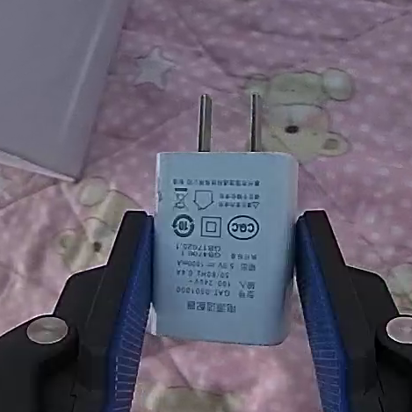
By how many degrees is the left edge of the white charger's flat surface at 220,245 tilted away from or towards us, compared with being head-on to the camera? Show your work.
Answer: Normal (right, down, forward): x=-0.22, y=-0.01, z=-0.97
Result: 11 deg away.
